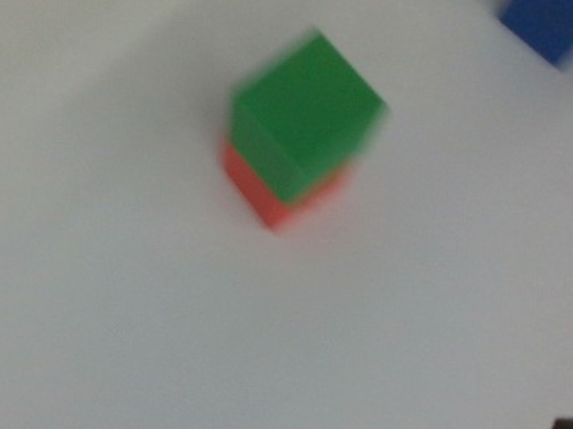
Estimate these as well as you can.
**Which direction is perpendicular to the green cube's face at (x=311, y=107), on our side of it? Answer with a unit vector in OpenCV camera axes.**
(0.15, -0.27, -0.95)

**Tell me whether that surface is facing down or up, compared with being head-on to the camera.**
up

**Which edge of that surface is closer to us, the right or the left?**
the left edge

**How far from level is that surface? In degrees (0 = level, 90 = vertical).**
5°

